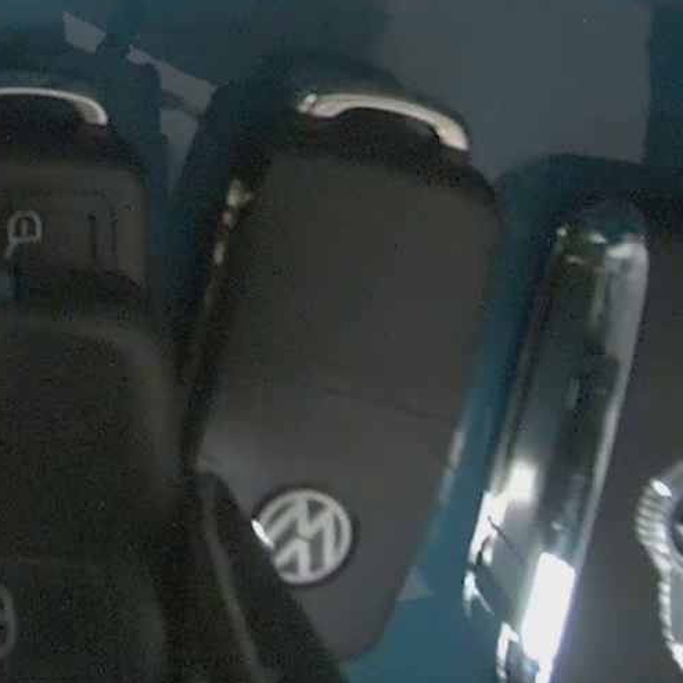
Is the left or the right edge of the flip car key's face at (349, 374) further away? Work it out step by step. Normal (right, down, forward): x=0.31, y=0.41, z=-0.86
Result: right
